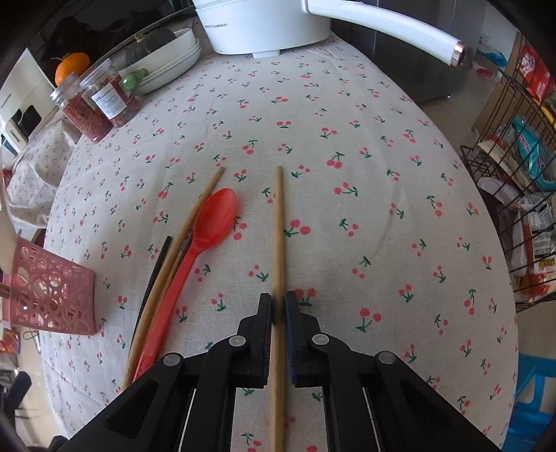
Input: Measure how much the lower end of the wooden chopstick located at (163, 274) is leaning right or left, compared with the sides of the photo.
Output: 23 deg left.
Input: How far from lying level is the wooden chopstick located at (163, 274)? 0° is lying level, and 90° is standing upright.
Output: 4 deg.
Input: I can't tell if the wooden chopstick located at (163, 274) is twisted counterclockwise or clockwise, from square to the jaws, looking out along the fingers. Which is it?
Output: Clockwise.
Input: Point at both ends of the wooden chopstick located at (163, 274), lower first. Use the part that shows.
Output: (126, 389) and (222, 166)
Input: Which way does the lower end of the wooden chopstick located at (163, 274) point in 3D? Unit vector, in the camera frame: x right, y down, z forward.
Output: x=-0.35, y=0.85, z=-0.39
